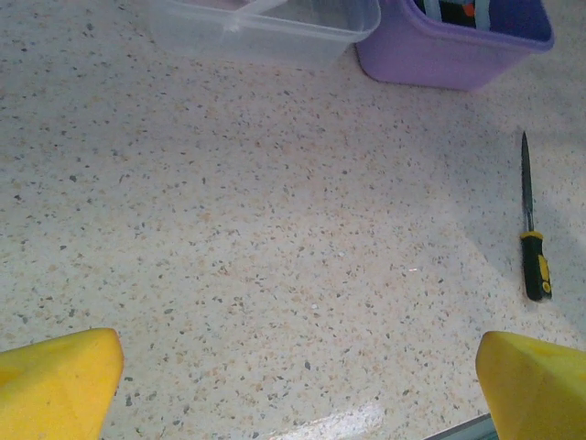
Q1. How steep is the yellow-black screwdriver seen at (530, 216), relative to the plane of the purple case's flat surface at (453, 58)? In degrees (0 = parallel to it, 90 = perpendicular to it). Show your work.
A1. Ends: upper (521, 132); lower (537, 301)
Axis, lower to upper (right, down, forward): x=0.22, y=-0.86, z=0.45
Other normal: x=0.13, y=0.98, z=-0.15
Result: 62°

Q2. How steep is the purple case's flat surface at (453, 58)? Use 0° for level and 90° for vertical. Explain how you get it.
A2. Normal (right, down, forward): x=0.13, y=0.98, z=-0.15
Up: x=0.35, y=-0.28, z=-0.90
Result: 85°

